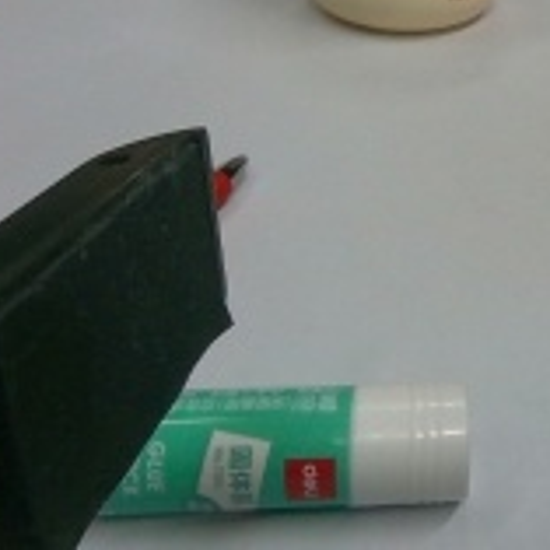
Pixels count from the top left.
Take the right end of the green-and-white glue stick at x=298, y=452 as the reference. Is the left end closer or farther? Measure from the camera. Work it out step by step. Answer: Ends: left x=106, y=463; right x=469, y=442
Axis, right to left (right, down, forward): (-0.98, 0.00, 0.17)
Result: Farther
